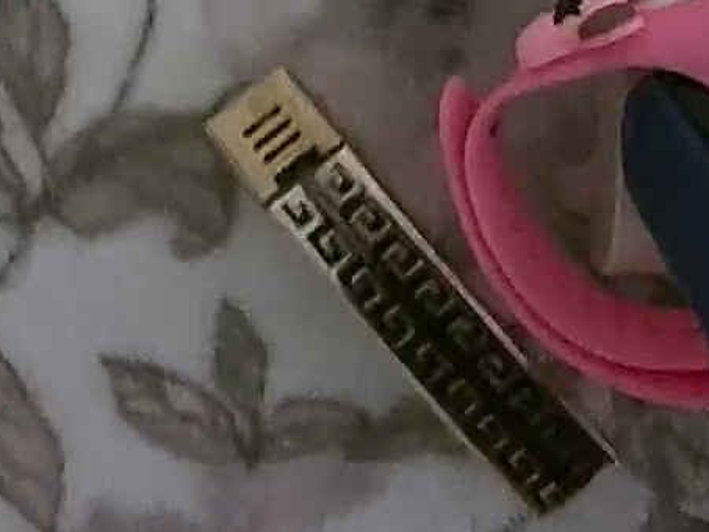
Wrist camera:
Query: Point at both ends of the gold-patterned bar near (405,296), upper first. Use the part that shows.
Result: (242,88) and (574,494)
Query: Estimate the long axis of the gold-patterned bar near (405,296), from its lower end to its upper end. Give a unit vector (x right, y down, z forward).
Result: x=-0.61, y=-0.79, z=0.02
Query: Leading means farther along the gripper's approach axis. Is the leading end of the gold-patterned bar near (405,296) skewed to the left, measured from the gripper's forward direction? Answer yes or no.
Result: yes
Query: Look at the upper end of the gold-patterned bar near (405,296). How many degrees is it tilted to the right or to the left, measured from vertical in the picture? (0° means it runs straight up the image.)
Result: 39 degrees to the left
